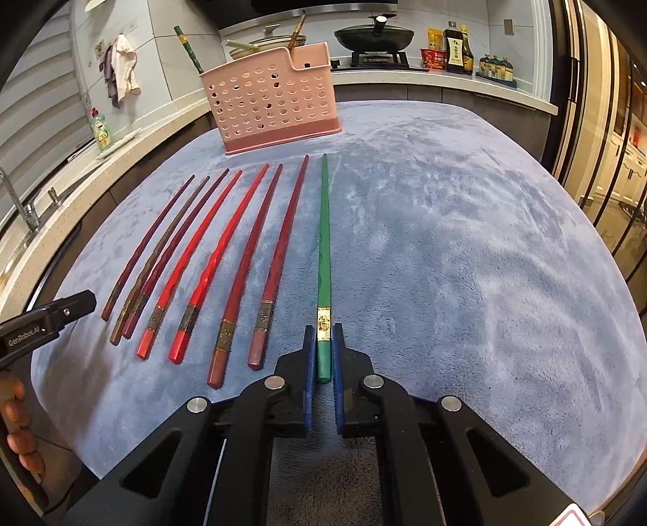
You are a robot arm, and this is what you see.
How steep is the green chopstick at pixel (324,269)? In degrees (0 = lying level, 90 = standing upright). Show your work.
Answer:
Ends: lower (323,383); upper (325,154)
Axis, upper to lower (right, down, forward): [-0.01, 0.73, -0.68]
Up: [-0.16, -0.67, -0.72]
Result: 0 degrees
